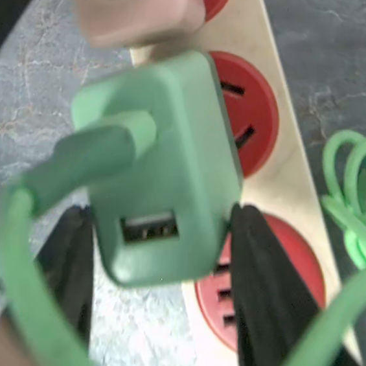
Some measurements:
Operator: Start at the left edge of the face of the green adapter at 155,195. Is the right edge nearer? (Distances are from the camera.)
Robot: yes
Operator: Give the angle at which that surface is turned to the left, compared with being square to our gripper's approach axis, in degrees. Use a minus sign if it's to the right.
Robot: 16
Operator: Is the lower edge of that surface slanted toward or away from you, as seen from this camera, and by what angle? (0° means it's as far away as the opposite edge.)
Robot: away by 20 degrees
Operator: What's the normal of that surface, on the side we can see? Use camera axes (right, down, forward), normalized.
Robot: x=-0.20, y=0.31, z=-0.93
